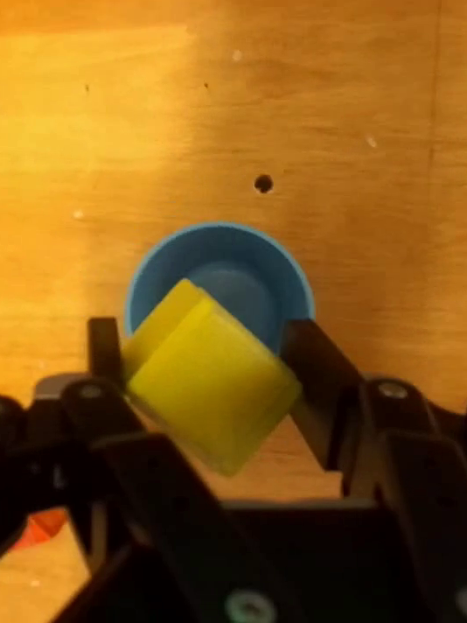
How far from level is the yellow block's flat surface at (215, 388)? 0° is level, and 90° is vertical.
24 deg

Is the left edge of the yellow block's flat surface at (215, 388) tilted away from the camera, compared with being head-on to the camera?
No

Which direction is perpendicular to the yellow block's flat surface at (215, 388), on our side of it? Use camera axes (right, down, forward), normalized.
(0.35, -0.01, -0.94)

